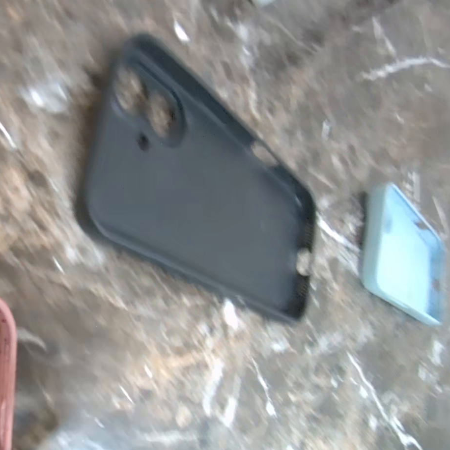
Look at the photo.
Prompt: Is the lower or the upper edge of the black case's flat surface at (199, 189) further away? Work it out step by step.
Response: Normal (right, down, forward): [0.82, -0.15, -0.55]
Result: Upper

